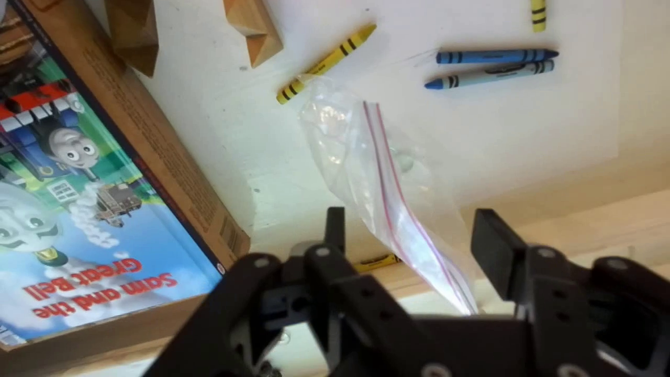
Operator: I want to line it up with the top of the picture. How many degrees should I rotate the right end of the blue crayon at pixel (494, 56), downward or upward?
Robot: Turn it 2° down.
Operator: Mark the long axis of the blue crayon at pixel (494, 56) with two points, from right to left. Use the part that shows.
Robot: (558, 55) and (436, 58)
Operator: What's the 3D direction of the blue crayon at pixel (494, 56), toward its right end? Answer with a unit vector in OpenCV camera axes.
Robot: [1.00, -0.03, 0.01]
